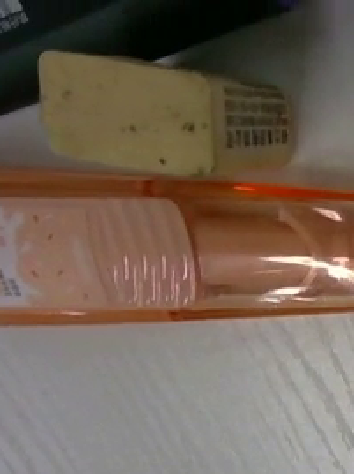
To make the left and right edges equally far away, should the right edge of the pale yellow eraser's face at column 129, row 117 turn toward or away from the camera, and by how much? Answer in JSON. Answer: {"turn": "away", "degrees": 28}
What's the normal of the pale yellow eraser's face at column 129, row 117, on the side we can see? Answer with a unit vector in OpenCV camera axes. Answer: x=-0.43, y=0.19, z=-0.88
